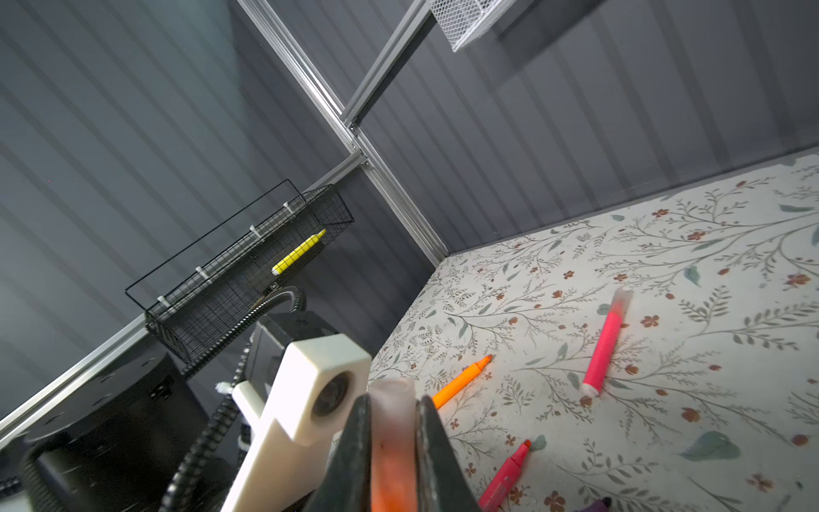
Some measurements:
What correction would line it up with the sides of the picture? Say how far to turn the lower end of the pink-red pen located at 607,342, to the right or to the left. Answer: turn it 19 deg right
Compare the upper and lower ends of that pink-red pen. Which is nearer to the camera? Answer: lower
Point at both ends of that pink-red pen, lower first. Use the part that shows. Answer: 588,396 and 625,288
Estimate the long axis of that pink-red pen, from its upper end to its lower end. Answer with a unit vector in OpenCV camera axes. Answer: (-0.60, 0.65, -0.48)
